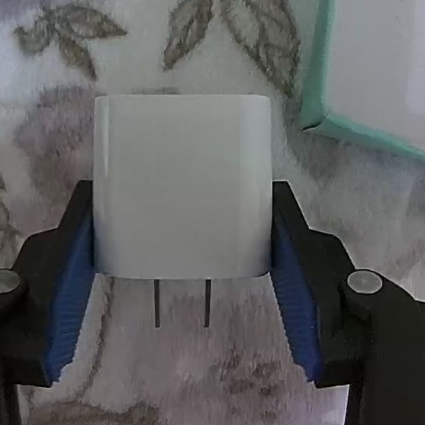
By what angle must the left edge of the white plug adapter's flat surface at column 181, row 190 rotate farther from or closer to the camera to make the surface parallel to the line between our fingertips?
Turn it 2° closer to the camera.
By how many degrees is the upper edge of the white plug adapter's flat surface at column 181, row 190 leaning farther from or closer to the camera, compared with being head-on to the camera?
4° closer.
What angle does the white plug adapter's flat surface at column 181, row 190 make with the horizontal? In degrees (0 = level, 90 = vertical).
4°.
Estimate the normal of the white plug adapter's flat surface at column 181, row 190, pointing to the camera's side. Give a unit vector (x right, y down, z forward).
x=0.05, y=0.11, z=-0.99
